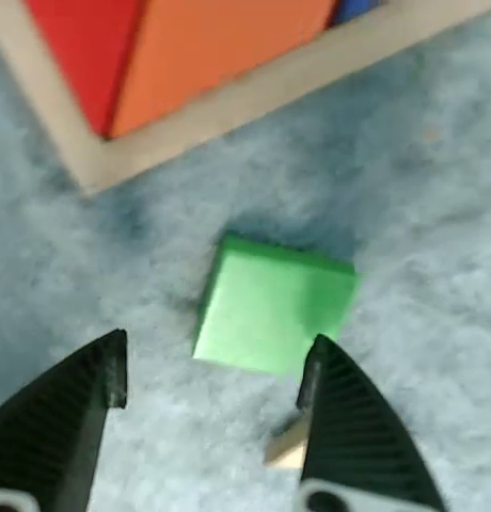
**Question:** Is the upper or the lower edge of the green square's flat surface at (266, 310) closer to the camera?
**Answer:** upper

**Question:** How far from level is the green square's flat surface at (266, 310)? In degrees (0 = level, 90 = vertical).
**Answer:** 1°

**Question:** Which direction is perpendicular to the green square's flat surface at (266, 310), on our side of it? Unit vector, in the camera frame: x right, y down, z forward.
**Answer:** (0.08, 0.46, -0.88)

